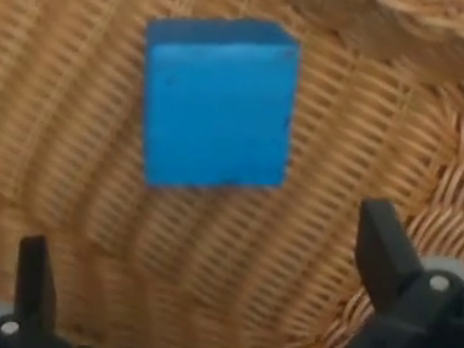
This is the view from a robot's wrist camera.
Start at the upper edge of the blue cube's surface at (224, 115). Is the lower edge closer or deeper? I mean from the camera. deeper
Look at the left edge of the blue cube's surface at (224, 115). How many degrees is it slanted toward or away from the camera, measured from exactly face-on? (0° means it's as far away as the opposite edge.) toward the camera by 8 deg
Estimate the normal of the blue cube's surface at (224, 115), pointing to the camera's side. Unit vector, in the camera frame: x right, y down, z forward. x=0.14, y=0.36, z=-0.92
